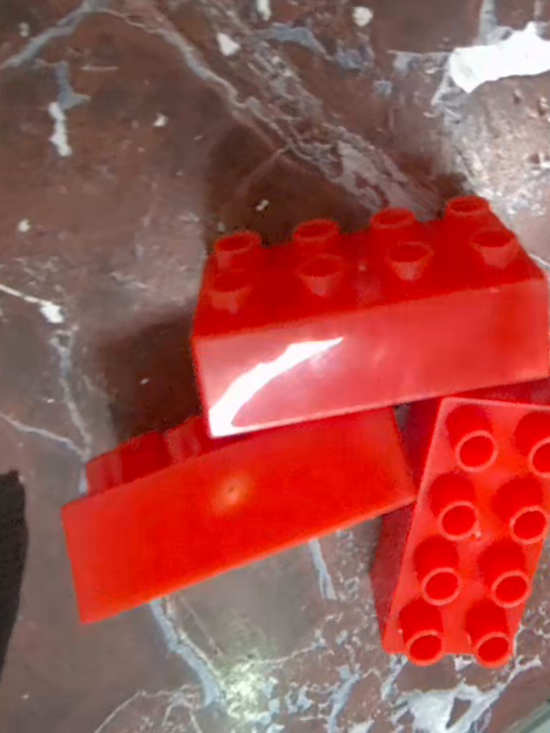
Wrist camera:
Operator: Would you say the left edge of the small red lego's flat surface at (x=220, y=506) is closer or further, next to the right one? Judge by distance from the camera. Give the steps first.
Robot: Normal (right, down, forward): x=-0.13, y=0.20, z=-0.97
Result: Further
